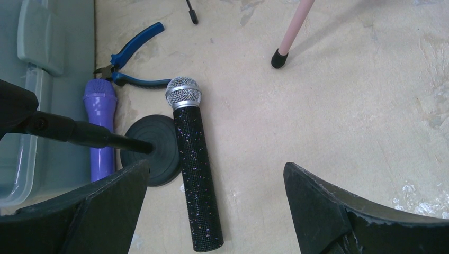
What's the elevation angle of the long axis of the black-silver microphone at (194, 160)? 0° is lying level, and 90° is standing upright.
3 deg.
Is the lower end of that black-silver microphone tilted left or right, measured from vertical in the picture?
Right.
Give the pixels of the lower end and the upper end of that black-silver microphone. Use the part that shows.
(208, 251) and (182, 77)
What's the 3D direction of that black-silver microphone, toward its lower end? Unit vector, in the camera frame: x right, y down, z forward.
x=0.17, y=0.96, z=-0.22
